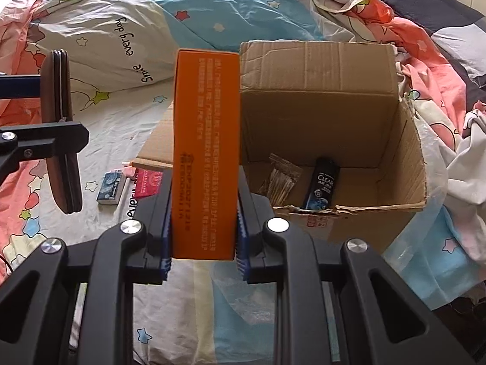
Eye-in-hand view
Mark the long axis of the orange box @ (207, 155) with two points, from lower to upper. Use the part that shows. (203, 259) and (209, 49)
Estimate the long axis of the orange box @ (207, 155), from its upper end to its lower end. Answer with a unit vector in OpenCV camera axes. (-0.03, 0.99, 0.13)
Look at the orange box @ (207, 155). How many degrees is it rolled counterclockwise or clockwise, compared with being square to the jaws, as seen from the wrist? 2° clockwise
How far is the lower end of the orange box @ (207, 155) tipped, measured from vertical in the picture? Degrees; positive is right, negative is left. -2
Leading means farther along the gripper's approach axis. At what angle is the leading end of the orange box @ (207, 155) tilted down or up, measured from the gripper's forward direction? 67° up
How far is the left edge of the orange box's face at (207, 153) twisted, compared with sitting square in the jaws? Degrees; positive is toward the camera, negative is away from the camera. 0
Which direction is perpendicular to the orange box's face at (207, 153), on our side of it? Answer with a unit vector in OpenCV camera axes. (0.16, 0.13, -0.98)
